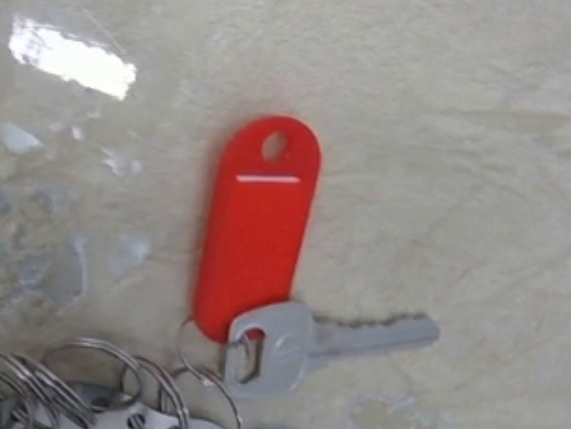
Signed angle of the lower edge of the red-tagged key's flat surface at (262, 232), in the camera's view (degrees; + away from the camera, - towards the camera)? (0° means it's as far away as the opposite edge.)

20

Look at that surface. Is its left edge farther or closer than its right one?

closer

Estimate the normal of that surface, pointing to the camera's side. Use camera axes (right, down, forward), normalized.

[0.41, 0.29, -0.86]

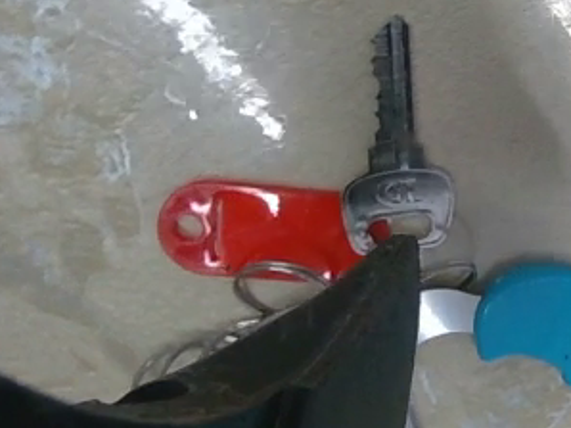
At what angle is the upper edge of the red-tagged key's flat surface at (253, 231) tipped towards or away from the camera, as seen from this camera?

25 degrees towards

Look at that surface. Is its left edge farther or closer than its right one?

farther

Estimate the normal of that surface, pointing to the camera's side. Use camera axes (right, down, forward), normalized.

[-0.10, 0.40, -0.91]

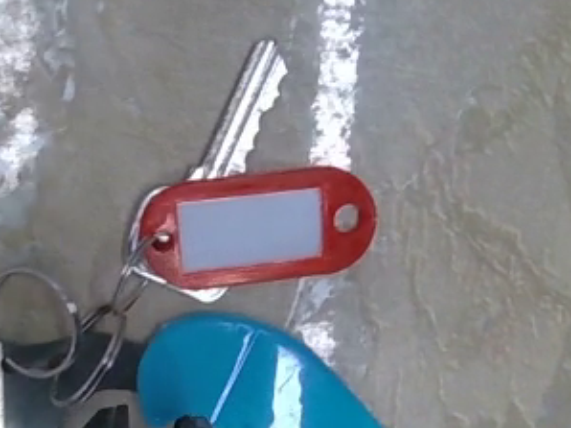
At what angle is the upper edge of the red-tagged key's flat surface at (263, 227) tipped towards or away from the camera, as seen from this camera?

8 degrees towards

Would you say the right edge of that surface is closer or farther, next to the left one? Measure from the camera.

farther

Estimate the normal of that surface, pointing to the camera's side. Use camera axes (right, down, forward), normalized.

[0.23, 0.12, -0.97]

